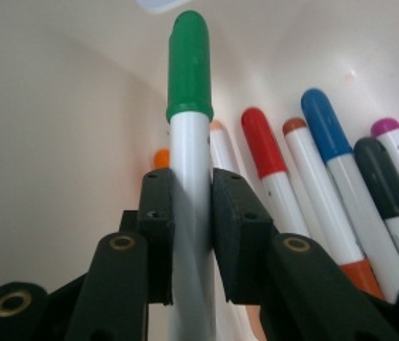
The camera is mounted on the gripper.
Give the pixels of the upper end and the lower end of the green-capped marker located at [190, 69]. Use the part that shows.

[192, 10] and [187, 121]

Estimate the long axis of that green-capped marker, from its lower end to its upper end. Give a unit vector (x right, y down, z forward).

x=0.03, y=-0.95, z=0.32

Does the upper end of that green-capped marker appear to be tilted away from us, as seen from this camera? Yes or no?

Yes.

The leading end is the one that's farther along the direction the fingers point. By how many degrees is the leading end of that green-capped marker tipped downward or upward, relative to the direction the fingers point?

54 degrees upward.

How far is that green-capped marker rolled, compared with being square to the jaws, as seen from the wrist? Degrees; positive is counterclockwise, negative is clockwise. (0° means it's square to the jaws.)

-4

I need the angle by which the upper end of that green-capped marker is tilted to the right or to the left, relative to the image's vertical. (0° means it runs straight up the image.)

2 degrees to the right.

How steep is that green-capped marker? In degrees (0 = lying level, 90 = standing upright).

4 degrees.

